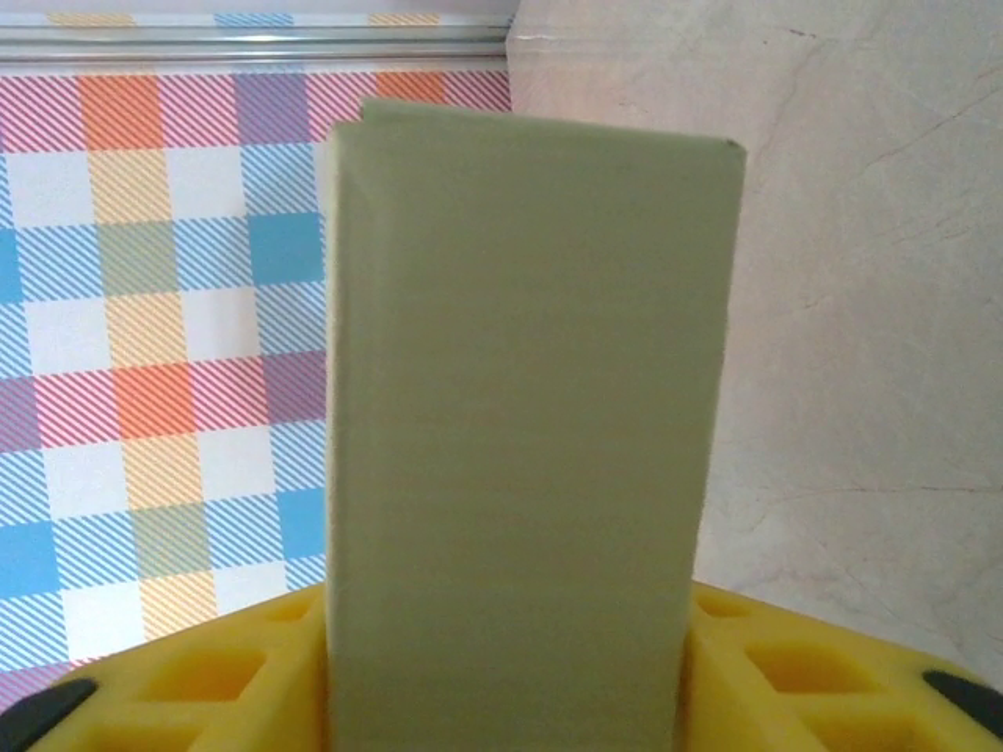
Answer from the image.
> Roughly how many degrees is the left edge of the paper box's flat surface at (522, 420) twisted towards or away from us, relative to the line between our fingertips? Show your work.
Normal (right, down, forward): (0.06, 0.18, -0.98)
Line between the fingertips: (1.00, -0.01, 0.00)
Result: Towards us by 3°.
